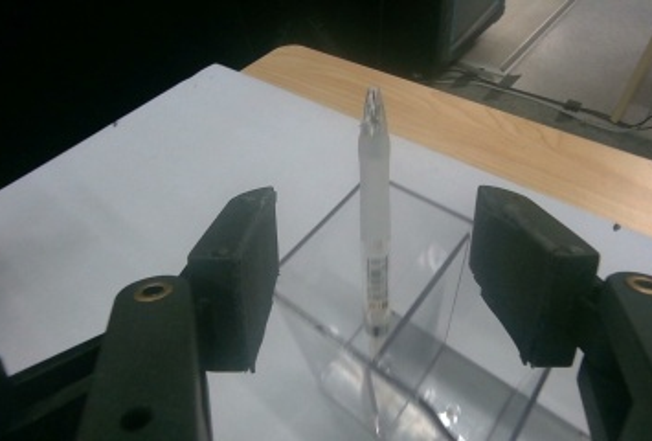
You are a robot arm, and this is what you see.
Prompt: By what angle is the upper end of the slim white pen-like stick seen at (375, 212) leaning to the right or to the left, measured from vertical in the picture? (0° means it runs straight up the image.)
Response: to the left by 1 degree

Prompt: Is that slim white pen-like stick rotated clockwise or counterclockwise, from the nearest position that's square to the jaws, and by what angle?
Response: counterclockwise by 3 degrees

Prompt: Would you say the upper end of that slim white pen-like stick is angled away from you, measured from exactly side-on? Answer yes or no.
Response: no

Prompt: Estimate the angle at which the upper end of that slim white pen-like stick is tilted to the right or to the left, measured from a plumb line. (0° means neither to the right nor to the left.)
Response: to the right by 3 degrees

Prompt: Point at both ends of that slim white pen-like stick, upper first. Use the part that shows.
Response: (372, 87) and (377, 335)

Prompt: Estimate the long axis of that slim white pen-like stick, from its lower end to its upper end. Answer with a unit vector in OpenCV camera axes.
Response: [-0.06, -0.95, -0.29]

